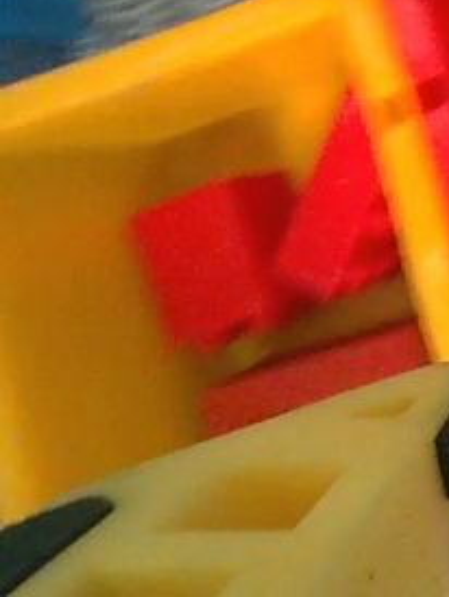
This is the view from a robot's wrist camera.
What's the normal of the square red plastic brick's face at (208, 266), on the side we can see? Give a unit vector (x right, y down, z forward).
(-0.55, 0.18, -0.82)
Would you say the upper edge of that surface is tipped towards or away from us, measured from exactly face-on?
Towards
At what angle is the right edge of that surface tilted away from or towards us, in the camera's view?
35° towards
